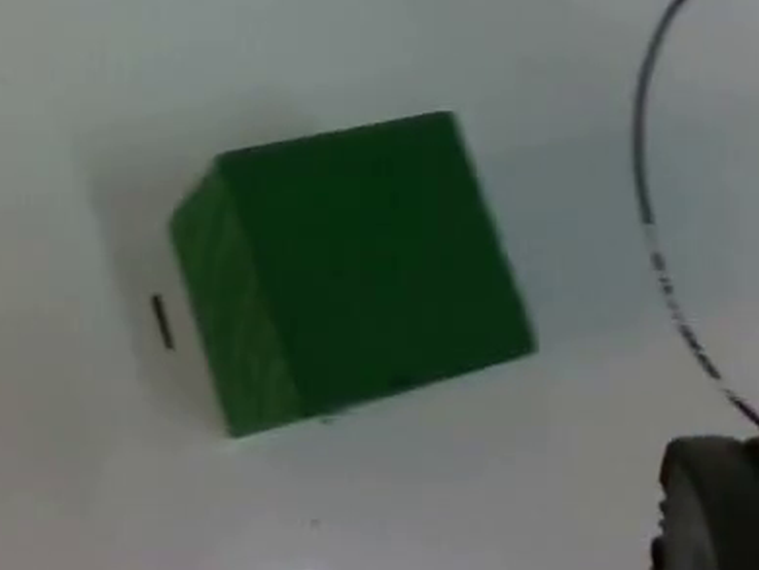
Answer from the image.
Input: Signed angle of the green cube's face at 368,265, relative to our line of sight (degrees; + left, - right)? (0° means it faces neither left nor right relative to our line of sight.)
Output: -22
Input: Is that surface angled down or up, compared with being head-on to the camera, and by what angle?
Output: up by 17°
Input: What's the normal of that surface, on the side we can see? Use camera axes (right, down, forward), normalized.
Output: [0.37, -0.27, -0.89]
